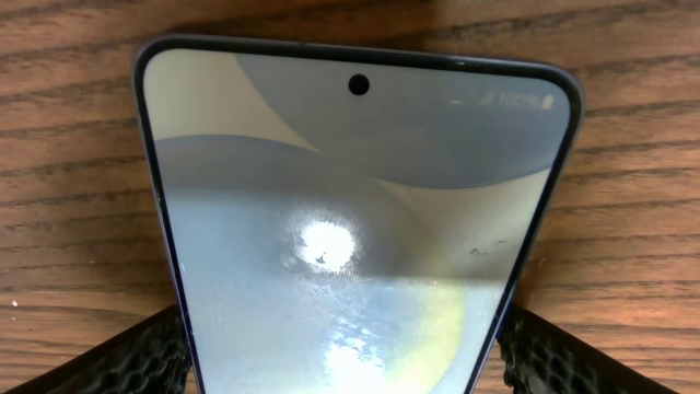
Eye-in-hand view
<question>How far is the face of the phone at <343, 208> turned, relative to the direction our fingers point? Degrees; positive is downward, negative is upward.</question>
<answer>2</answer>
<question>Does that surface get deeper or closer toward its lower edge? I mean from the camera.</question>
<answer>deeper</answer>
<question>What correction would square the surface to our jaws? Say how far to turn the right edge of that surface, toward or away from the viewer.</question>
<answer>0 degrees</answer>
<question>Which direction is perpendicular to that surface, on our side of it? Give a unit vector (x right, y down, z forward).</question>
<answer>[0.00, 0.48, -0.88]</answer>
